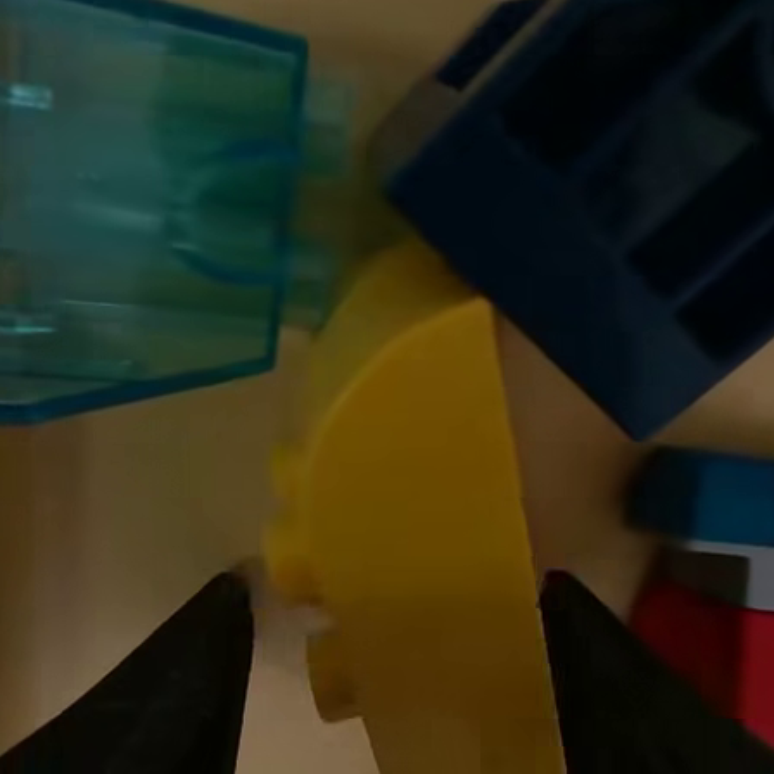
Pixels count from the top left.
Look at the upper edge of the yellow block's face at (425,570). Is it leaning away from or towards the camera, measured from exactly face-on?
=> Towards the camera.
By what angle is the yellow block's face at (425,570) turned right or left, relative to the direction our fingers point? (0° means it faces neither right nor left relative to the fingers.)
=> 3° right.
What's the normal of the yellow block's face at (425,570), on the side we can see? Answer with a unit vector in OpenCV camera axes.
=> x=0.05, y=0.37, z=-0.93
